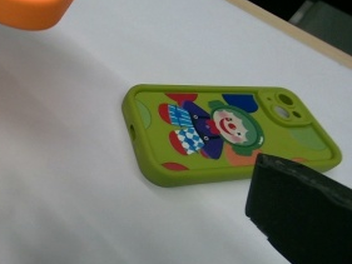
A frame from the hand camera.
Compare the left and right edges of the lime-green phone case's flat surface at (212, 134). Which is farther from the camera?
Right.
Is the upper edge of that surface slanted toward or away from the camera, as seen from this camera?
Away.
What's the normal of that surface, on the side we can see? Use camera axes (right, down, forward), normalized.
x=0.42, y=-0.59, z=-0.69
